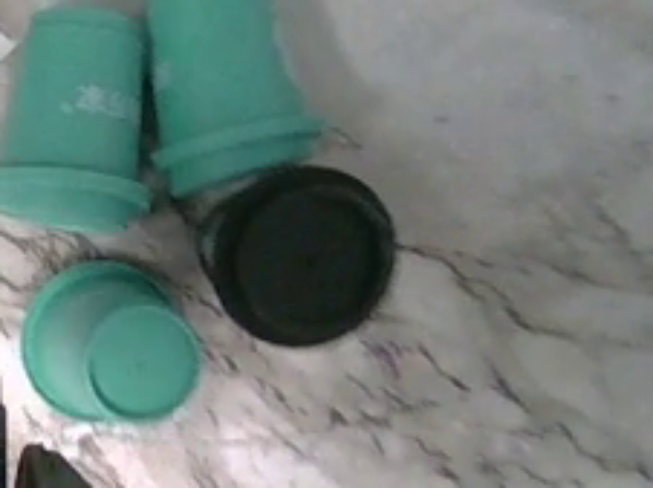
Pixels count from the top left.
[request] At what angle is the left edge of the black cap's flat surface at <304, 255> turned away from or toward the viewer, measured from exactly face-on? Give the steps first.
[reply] Normal (right, down, forward): x=0.34, y=0.11, z=-0.94
Result: 19 deg toward.
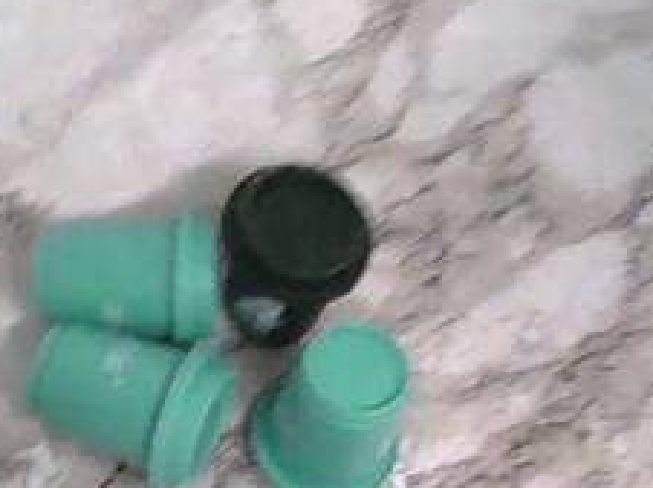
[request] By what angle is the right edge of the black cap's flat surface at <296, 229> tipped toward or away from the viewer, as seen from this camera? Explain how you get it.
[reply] Normal (right, down, forward): x=0.24, y=-0.51, z=-0.83
Result: 14 deg away.
